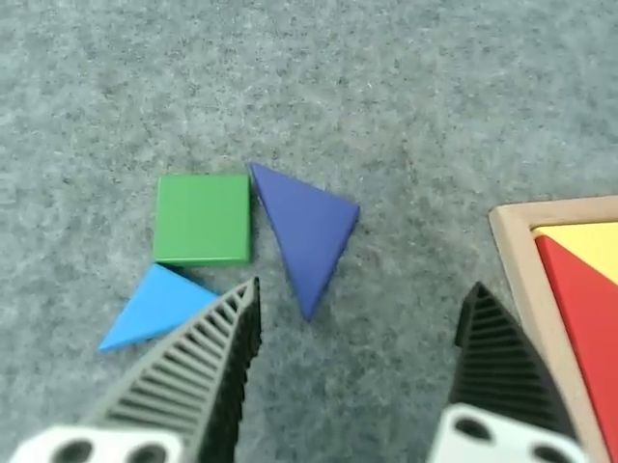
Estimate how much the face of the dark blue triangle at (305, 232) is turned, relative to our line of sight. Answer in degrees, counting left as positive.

0

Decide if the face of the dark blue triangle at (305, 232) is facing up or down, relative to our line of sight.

up

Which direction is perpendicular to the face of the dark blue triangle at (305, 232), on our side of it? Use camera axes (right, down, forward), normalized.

(0.01, -0.35, -0.93)

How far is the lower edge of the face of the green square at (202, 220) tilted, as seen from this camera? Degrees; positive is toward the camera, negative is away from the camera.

23

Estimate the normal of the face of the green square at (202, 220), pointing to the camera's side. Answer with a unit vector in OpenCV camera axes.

(0.05, -0.37, -0.93)

